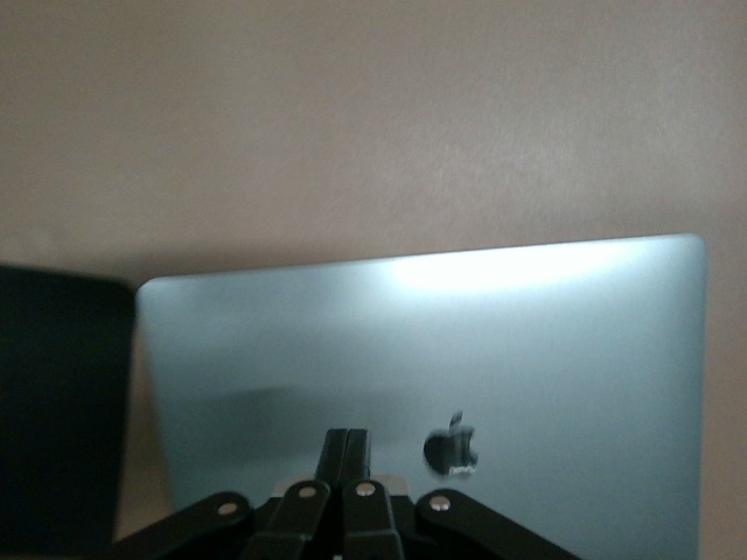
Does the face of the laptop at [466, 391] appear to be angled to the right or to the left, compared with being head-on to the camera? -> To the right
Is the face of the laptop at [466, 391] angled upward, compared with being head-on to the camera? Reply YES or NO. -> NO
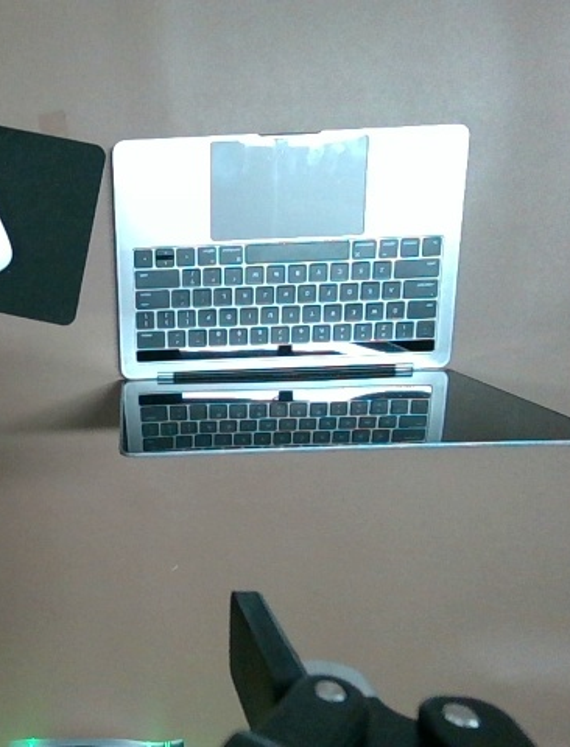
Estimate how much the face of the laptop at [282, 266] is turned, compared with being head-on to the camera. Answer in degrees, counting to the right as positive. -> 15
